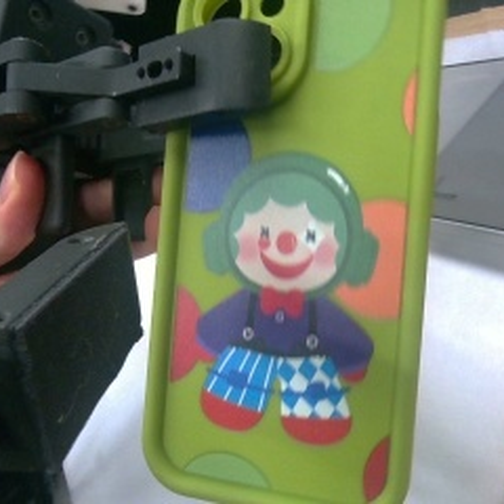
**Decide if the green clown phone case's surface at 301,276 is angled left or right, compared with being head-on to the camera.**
left

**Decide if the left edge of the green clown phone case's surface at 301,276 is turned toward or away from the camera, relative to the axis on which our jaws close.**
away from the camera

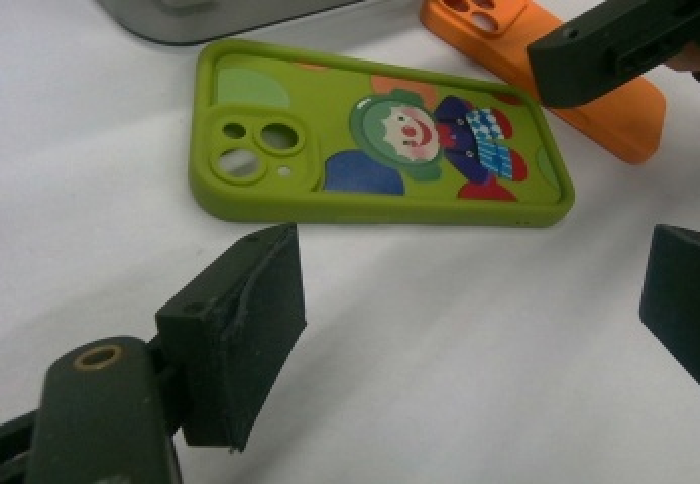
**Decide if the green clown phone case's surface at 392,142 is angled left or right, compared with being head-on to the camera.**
right

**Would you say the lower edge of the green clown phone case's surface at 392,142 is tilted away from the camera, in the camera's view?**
nope

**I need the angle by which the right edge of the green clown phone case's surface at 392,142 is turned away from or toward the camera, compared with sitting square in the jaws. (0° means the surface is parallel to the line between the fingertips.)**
20 degrees away from the camera

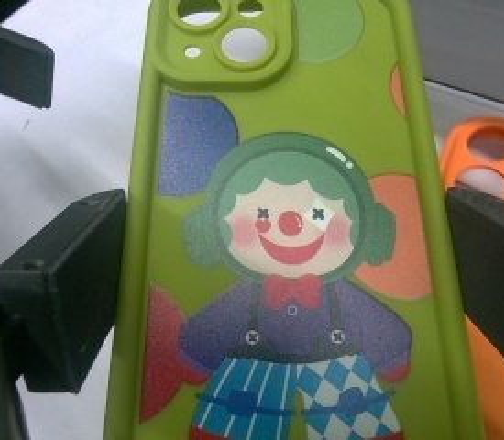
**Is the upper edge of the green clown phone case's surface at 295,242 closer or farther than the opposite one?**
farther

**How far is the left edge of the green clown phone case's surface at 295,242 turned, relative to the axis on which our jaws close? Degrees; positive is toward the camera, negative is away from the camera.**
-3

